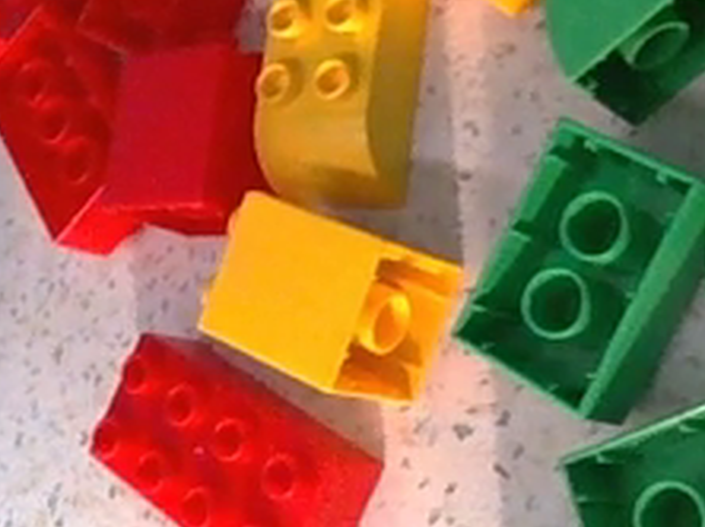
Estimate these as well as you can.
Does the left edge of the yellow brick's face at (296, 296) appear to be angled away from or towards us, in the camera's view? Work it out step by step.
Normal (right, down, forward): (-0.55, -0.18, -0.82)
Result: away from us
